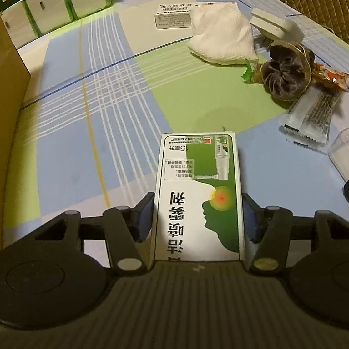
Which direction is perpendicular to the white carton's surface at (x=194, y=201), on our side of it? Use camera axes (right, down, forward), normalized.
(-0.14, -0.45, -0.88)

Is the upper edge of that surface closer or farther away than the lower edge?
farther away

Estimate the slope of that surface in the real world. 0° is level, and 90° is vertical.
1°

